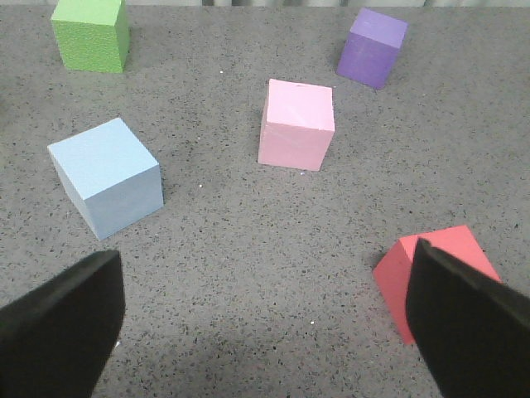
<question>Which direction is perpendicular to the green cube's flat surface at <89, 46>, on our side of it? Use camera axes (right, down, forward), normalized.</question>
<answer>x=0.08, y=0.83, z=-0.55</answer>
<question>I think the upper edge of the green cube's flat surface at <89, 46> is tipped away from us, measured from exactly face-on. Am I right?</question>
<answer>No.</answer>
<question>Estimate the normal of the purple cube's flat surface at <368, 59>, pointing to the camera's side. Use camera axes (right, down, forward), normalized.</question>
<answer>x=-0.38, y=0.73, z=-0.56</answer>
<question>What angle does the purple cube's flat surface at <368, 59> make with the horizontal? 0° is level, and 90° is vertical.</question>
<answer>90 degrees.</answer>
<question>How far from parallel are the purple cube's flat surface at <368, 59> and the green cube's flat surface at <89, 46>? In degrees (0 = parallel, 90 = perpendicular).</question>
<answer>27 degrees.</answer>
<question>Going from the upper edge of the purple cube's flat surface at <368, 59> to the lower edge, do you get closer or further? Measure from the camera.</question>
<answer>Further.</answer>
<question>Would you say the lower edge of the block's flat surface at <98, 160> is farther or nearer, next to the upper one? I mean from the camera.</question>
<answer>Nearer.</answer>
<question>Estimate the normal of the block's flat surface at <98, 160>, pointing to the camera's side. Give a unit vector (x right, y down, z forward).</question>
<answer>x=0.14, y=-0.56, z=-0.81</answer>
